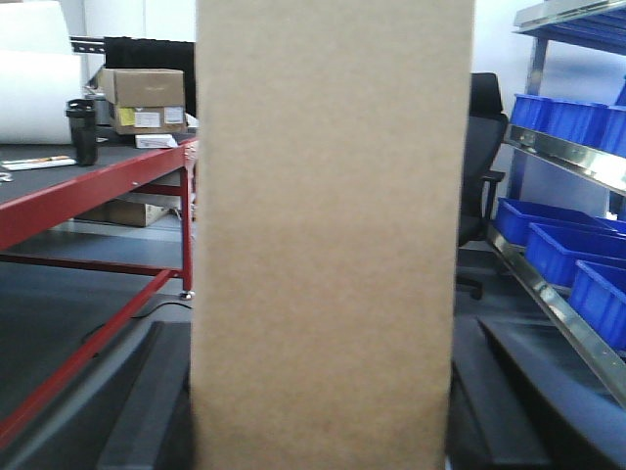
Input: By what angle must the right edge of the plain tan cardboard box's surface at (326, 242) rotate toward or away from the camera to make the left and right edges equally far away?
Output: turn it toward the camera by 3°
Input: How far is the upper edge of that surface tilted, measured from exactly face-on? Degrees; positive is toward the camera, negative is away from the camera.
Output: 7
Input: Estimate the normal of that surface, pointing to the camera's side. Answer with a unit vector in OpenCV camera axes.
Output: [0.02, 0.11, -0.99]
